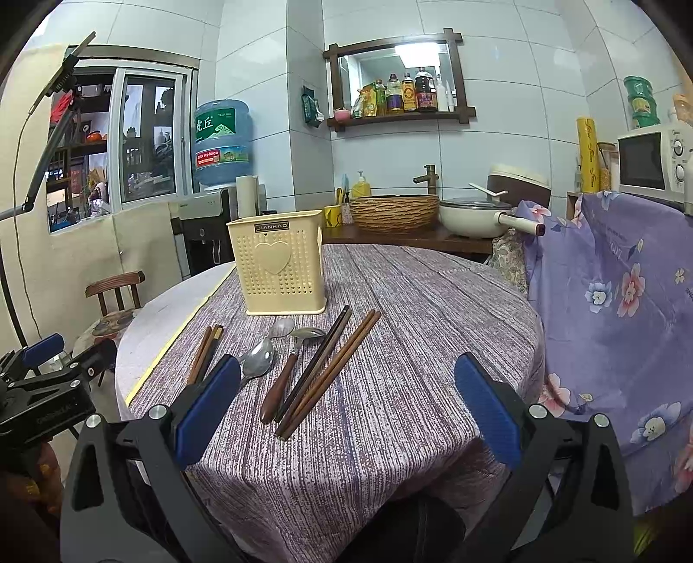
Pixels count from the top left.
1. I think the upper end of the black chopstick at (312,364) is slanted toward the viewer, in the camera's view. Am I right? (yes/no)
no
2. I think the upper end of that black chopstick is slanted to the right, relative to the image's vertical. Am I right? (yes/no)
yes
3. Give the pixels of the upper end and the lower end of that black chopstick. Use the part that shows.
(348,304) and (276,422)
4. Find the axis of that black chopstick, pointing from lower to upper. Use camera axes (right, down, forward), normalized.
(0.26, -0.35, 0.90)
